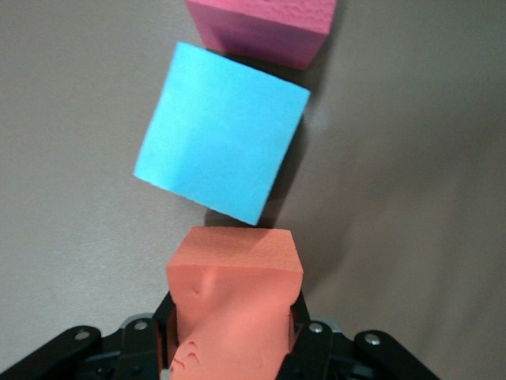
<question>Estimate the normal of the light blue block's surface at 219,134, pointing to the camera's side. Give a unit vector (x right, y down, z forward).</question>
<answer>[-0.05, 0.14, -0.99]</answer>
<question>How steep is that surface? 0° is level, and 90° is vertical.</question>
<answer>4 degrees.</answer>
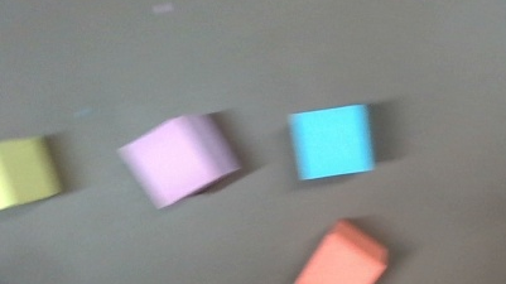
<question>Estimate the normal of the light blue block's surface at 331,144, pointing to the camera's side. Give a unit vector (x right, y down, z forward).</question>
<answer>[-0.27, 0.07, -0.96]</answer>
